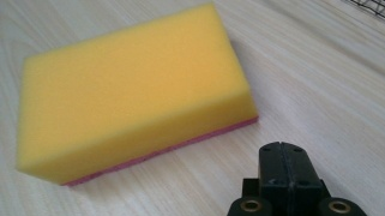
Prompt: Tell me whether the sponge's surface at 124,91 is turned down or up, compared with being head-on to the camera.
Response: Up

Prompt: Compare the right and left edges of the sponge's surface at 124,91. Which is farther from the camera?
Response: Left

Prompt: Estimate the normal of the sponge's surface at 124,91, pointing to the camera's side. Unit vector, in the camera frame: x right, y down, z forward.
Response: x=-0.29, y=-0.52, z=-0.80

